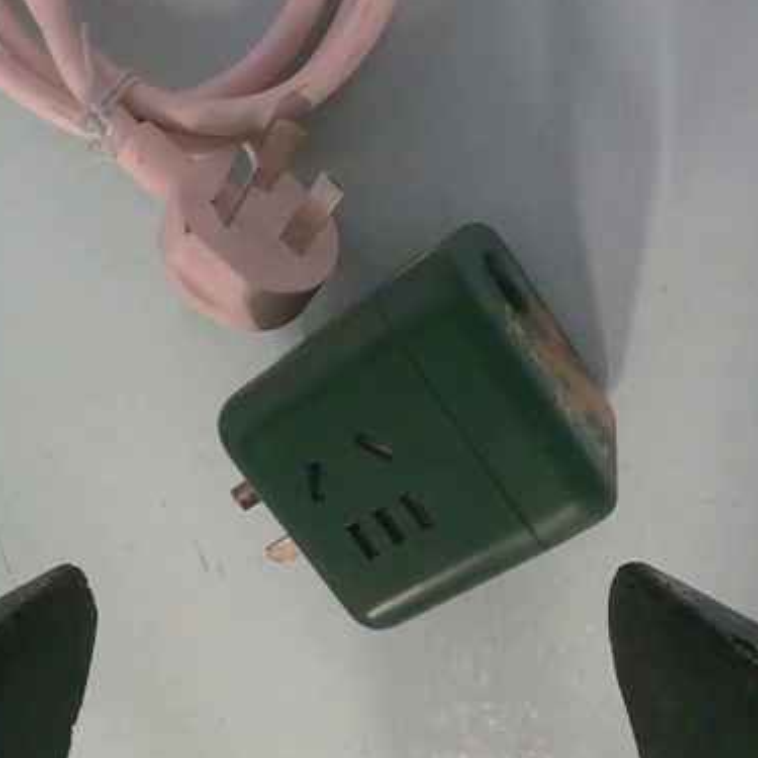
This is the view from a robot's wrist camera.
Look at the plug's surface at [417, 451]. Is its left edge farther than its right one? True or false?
true
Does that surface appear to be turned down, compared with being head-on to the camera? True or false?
true
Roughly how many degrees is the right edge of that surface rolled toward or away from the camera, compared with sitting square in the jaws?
15 degrees toward
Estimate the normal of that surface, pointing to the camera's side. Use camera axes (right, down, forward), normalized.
[-0.24, 0.29, -0.93]
